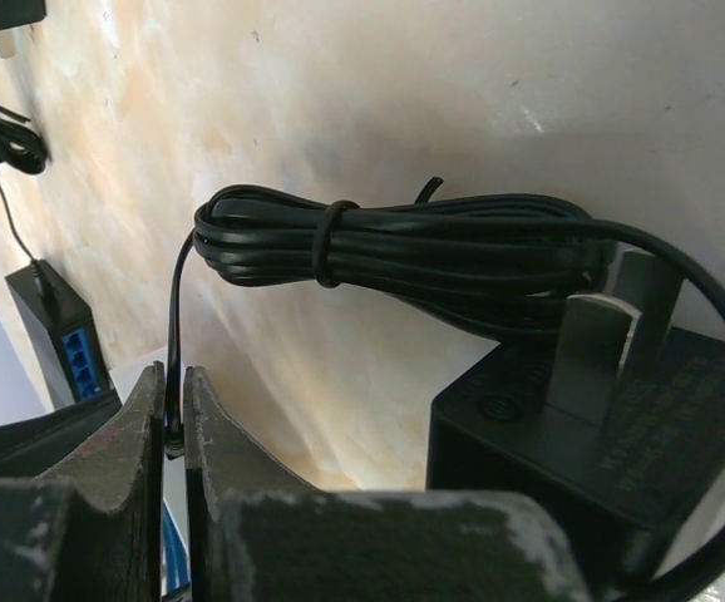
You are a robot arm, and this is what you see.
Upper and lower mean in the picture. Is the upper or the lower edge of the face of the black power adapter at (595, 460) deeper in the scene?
Upper

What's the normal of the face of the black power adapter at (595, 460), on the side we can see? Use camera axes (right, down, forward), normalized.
(-0.09, -0.80, -0.59)

